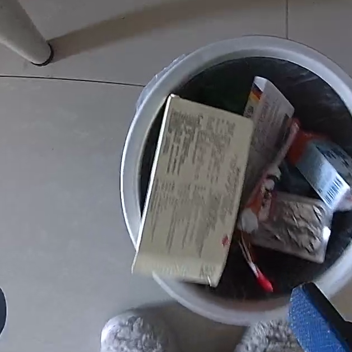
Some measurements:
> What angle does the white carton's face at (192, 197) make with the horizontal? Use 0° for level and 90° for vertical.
9 deg
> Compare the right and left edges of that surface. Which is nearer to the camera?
left
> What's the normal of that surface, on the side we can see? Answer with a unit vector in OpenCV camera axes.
x=0.23, y=-0.02, z=-0.97
